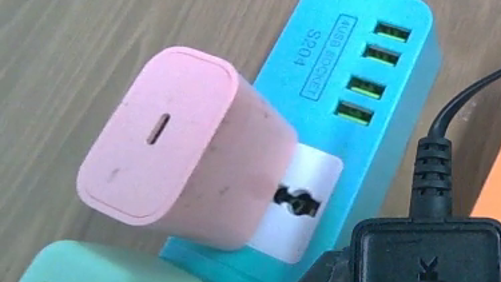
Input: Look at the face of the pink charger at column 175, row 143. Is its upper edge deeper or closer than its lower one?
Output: Deeper
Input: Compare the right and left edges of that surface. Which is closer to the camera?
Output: The right edge
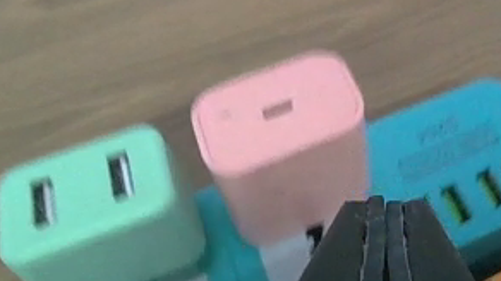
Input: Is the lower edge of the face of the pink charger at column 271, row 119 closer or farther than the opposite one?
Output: Closer
